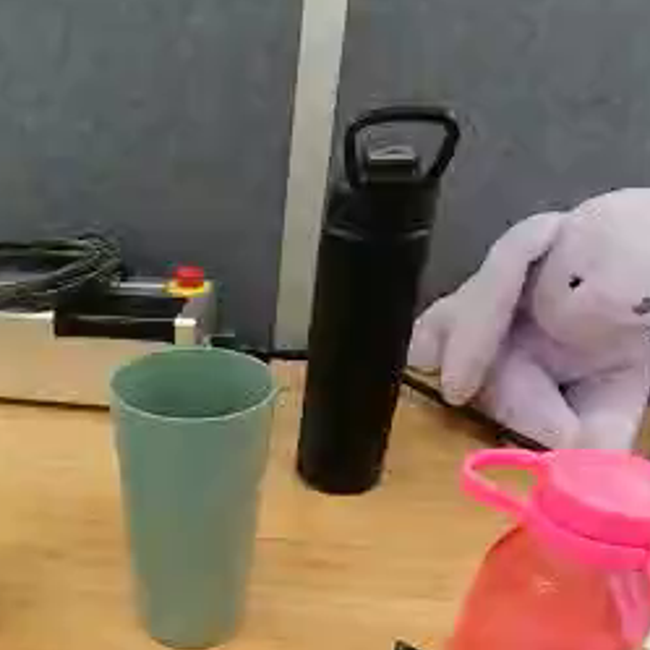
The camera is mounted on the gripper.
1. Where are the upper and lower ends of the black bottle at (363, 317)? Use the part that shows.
(396, 108) and (334, 493)
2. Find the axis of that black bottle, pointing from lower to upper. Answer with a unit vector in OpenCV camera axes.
[0.08, -0.93, -0.35]
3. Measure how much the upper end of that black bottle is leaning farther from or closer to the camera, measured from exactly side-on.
21 degrees closer to the camera
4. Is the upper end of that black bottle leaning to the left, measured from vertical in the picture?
no
